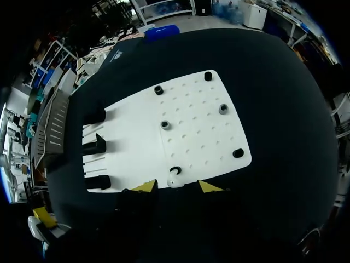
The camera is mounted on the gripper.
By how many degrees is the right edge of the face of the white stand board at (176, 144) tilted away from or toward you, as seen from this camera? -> 12° toward
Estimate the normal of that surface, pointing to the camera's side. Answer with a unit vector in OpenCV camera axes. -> (-0.21, -0.24, -0.95)
